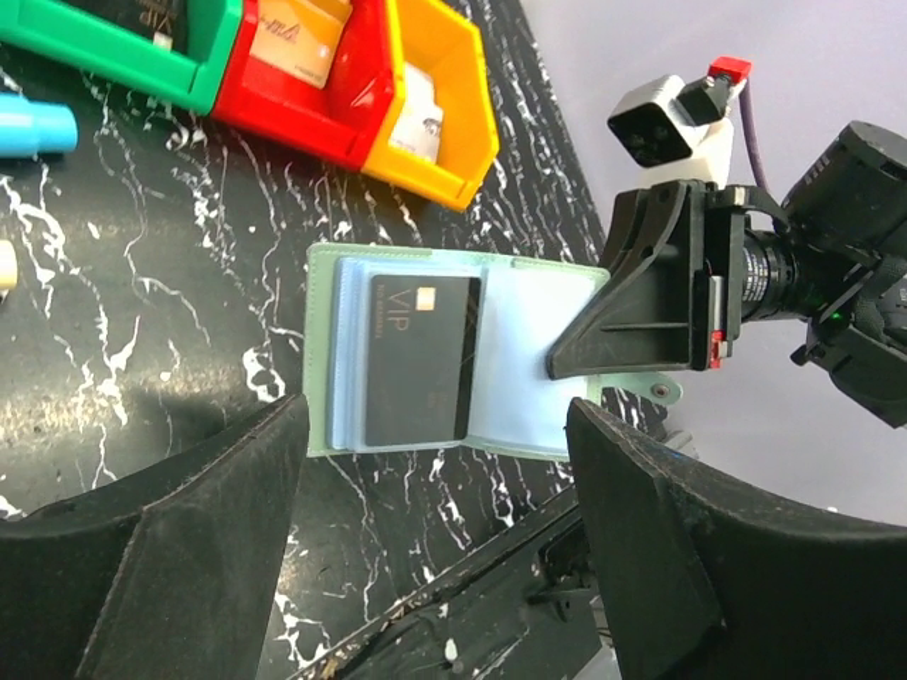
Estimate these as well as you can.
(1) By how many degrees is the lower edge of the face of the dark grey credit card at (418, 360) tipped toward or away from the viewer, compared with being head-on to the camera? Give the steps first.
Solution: Normal (right, down, forward): (0.40, 0.19, -0.90)
Result: 14 degrees away
